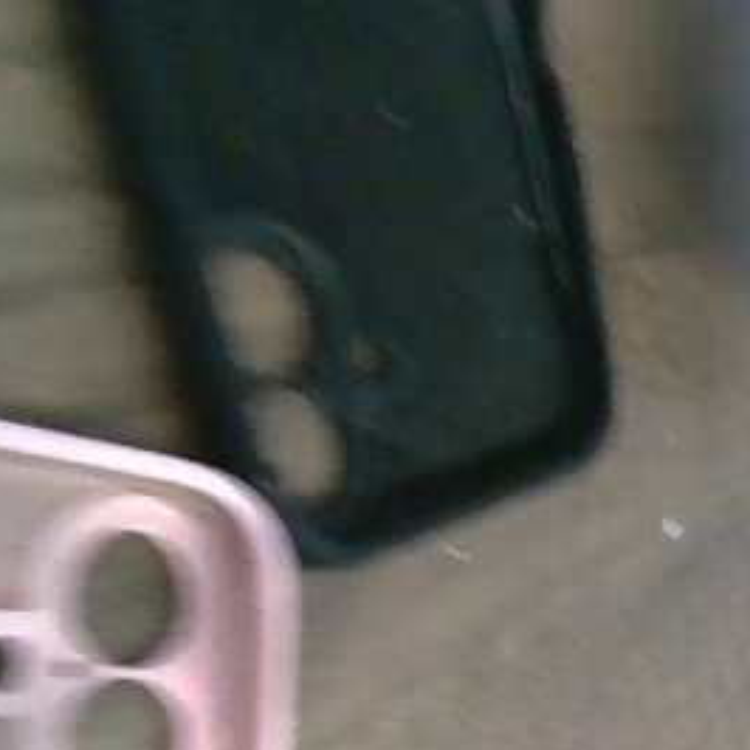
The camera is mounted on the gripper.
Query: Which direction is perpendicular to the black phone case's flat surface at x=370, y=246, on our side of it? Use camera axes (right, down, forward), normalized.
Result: (0.65, -0.12, -0.75)
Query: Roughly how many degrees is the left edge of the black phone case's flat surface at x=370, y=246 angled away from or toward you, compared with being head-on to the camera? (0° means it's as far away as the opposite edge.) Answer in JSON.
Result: {"direction": "toward", "degrees": 42}
